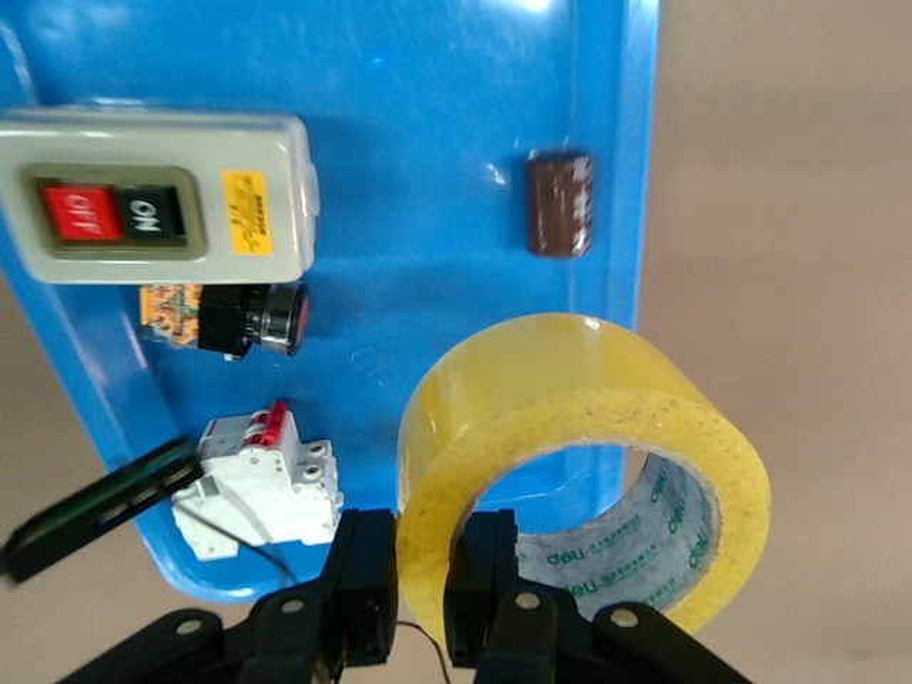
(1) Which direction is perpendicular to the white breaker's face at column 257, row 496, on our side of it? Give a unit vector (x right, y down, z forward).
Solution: (0.12, 0.45, -0.88)
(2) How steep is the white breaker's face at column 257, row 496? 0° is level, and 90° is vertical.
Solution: 1 degree
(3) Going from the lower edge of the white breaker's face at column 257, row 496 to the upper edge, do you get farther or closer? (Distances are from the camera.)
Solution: closer
